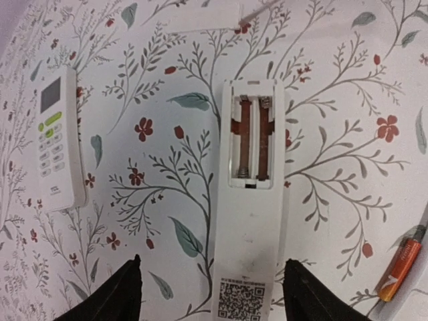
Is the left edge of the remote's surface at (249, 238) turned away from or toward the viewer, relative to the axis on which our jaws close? Away
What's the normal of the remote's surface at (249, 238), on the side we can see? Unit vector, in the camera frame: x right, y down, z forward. x=-0.27, y=-0.07, z=-0.96
